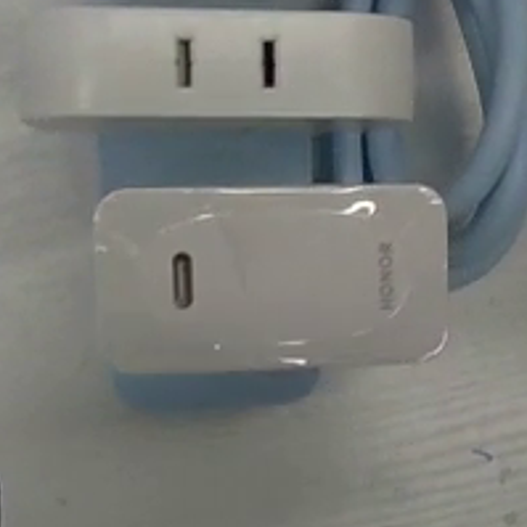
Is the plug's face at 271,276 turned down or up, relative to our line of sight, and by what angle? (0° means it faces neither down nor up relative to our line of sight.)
2° down.
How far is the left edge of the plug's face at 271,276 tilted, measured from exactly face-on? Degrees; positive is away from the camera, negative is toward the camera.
-7
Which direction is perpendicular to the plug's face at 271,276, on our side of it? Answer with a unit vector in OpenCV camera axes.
(0.11, 0.02, -0.99)
